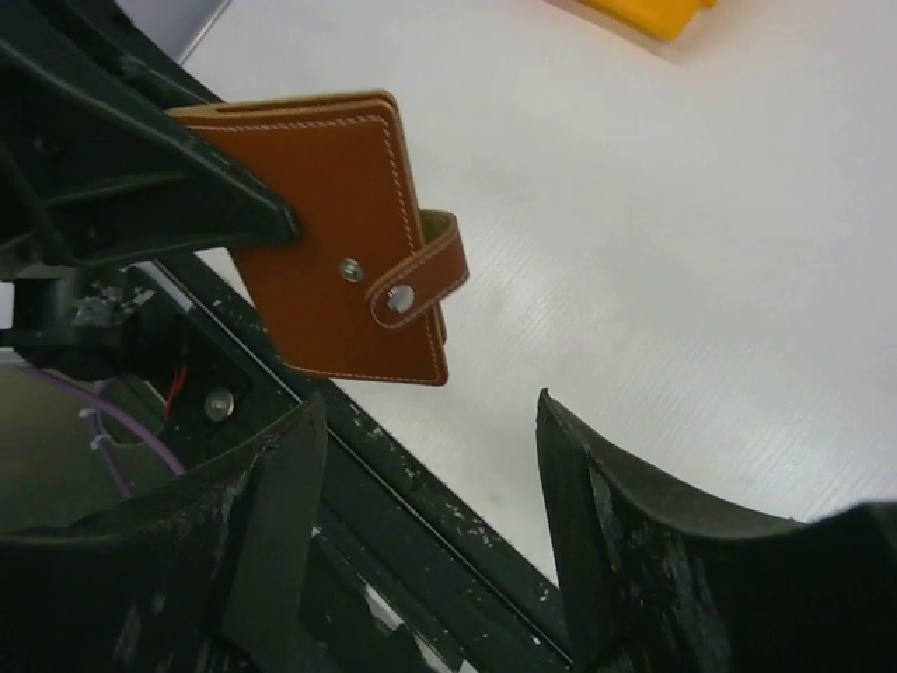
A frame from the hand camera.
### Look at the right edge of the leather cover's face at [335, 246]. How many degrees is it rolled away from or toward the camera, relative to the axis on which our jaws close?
16 degrees toward

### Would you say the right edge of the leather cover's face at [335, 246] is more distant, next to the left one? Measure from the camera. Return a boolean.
False

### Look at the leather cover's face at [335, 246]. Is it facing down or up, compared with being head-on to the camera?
Down

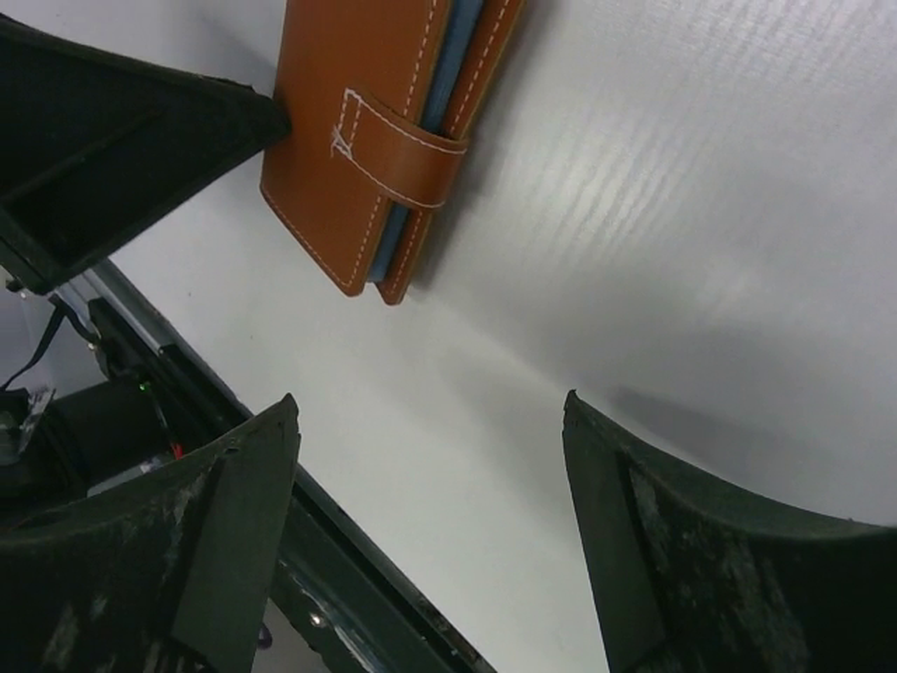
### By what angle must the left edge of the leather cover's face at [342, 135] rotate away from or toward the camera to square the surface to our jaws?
Turn it 46 degrees toward the camera

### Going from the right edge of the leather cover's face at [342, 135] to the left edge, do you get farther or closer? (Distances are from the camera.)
Farther

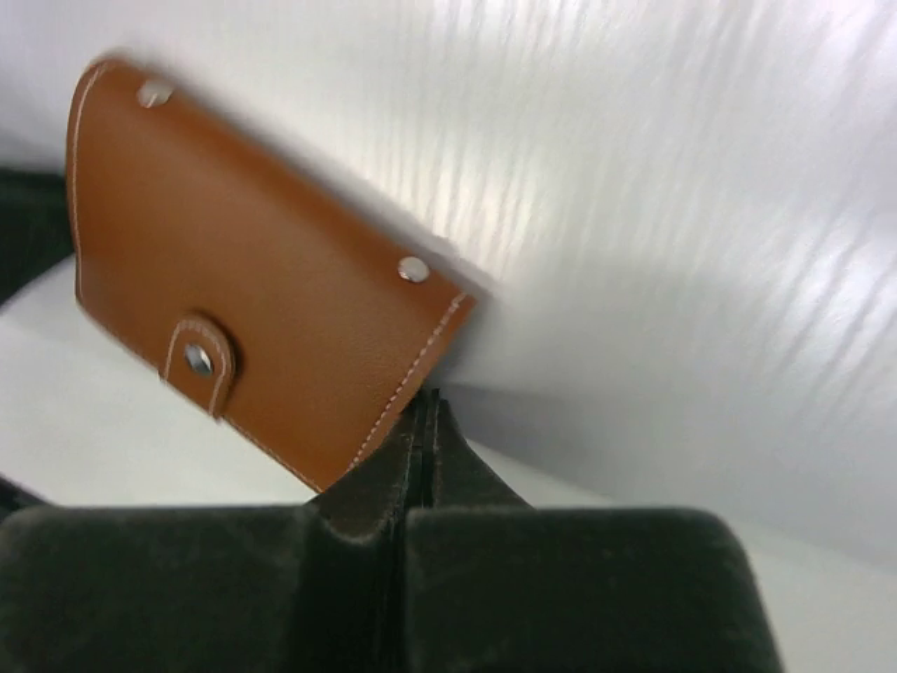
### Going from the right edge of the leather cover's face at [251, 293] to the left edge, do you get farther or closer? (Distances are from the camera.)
Farther

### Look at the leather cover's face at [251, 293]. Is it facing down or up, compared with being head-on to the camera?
Down

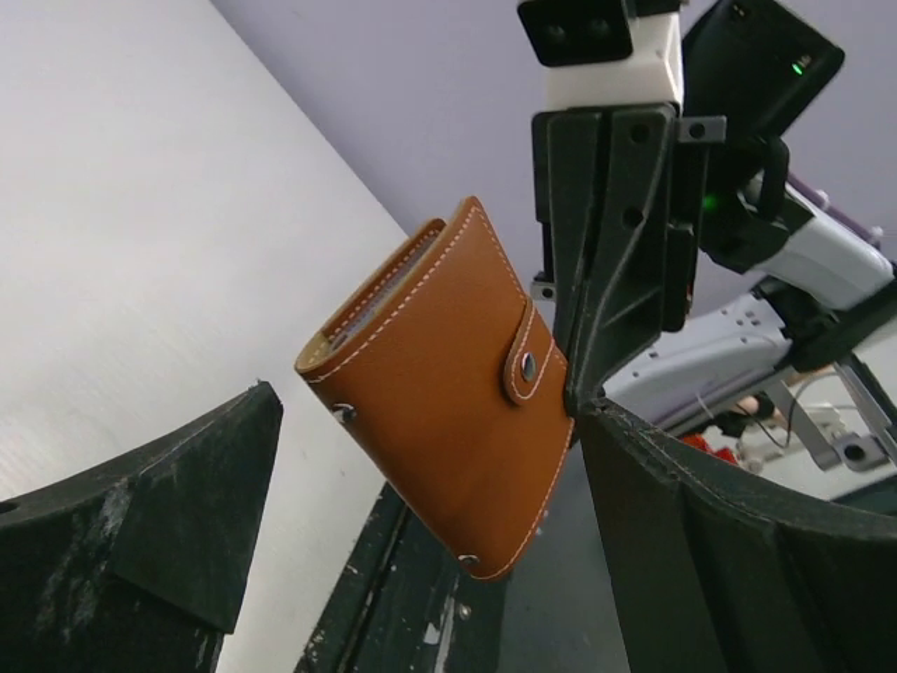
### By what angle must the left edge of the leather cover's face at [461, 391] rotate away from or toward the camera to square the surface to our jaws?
Turn it 44 degrees away from the camera

